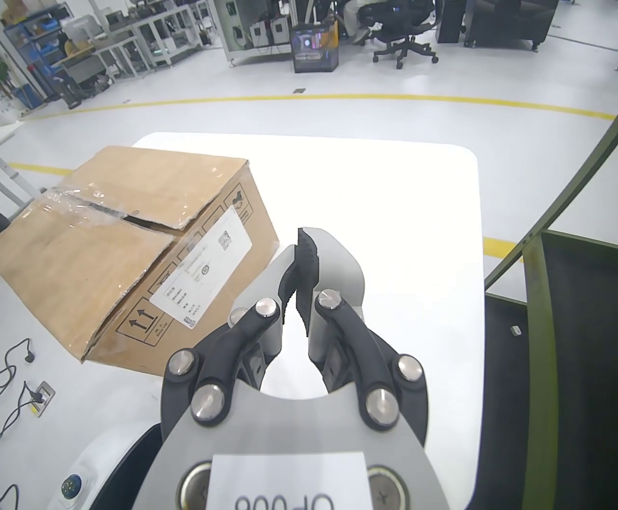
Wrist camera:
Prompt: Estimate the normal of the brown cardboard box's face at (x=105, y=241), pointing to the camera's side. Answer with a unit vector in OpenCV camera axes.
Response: x=-0.13, y=-0.55, z=-0.83

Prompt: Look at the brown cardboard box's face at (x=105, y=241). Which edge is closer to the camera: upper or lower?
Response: Lower.

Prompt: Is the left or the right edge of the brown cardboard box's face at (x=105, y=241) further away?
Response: Left.

